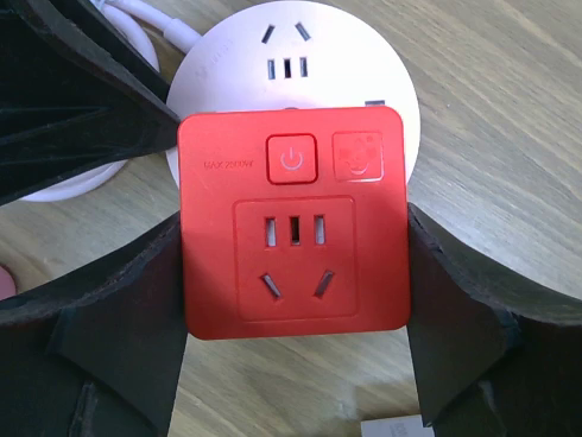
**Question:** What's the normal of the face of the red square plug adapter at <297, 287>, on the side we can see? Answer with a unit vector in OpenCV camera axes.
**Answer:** (-0.02, 0.12, -0.99)

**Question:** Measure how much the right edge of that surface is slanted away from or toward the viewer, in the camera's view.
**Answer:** 1 degree toward

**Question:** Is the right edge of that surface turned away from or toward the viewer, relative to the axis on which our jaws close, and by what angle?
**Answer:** 2 degrees away

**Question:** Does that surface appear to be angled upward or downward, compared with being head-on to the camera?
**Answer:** Down

